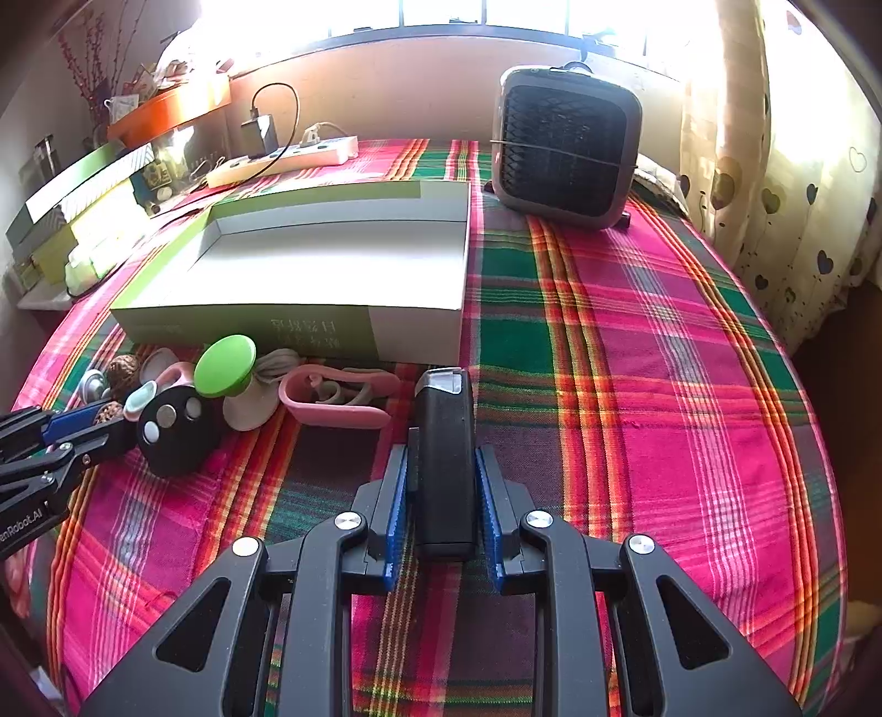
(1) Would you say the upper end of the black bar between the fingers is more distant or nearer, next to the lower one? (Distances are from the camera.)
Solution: more distant
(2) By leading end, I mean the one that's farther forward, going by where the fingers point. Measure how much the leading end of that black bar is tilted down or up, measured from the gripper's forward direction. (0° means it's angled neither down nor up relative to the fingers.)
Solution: 42° up
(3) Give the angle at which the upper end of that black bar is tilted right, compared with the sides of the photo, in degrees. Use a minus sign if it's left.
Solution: -2
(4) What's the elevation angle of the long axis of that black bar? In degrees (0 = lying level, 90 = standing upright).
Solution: 6°
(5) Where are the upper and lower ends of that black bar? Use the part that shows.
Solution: [442, 368] and [449, 560]
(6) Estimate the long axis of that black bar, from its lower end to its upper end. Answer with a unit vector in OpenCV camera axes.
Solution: x=-0.03, y=-0.82, z=0.57
